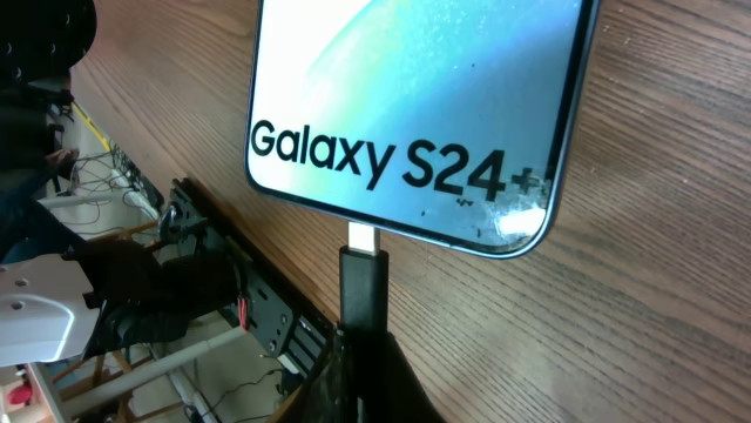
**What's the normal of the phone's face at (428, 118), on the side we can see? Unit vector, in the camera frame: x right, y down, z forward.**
[-0.49, 0.08, -0.87]

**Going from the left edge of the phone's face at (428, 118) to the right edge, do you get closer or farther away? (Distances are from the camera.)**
Closer

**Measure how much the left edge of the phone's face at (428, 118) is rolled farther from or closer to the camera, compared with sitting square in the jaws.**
Farther by 29°

